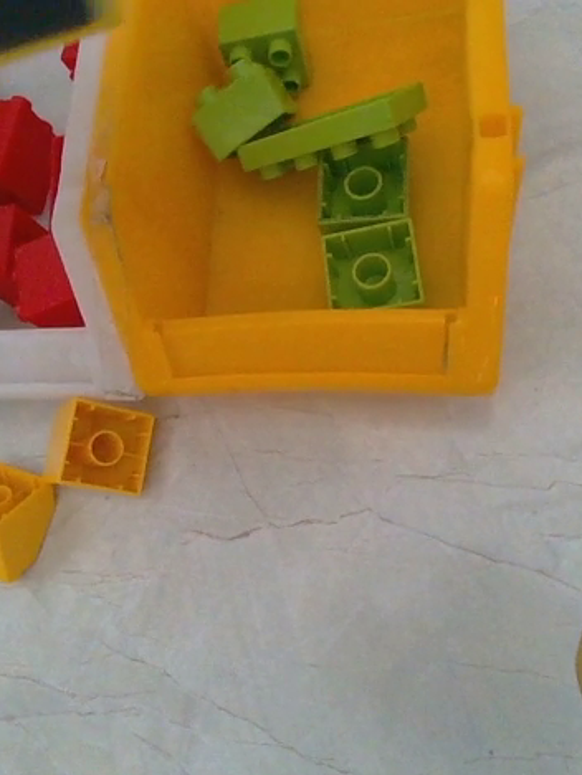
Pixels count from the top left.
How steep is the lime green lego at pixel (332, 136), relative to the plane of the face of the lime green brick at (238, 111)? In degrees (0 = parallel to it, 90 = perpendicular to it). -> 15 degrees
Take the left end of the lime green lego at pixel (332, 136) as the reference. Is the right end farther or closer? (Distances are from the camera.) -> closer
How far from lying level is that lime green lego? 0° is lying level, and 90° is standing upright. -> 10 degrees
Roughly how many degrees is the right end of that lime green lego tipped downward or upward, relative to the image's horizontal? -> up by 18 degrees
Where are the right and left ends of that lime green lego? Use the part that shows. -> (427, 105) and (242, 166)
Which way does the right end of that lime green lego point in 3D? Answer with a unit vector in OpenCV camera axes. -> [0.91, -0.15, -0.38]
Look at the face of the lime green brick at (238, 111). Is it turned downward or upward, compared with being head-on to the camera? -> up
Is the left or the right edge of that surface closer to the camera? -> right
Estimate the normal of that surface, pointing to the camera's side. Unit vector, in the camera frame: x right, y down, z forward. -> [-0.15, -0.14, -0.98]
